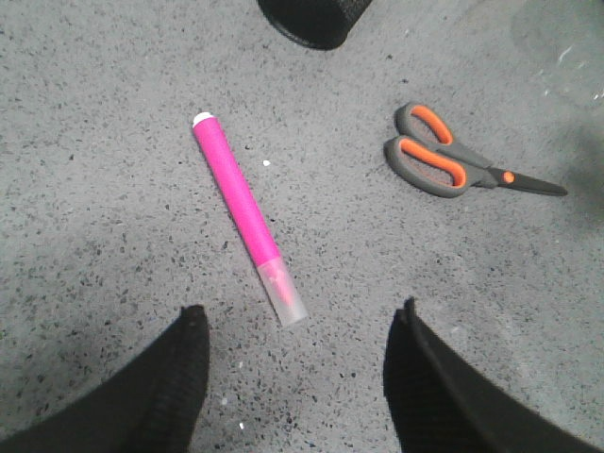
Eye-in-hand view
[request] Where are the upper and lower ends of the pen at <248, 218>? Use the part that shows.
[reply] <200, 113> and <295, 321>
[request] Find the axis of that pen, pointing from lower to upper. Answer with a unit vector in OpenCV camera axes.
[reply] [-0.43, -0.89, 0.17]
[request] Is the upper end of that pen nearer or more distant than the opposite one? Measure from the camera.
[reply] more distant
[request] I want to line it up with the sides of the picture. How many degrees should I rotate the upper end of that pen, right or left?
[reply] turn it 24° right
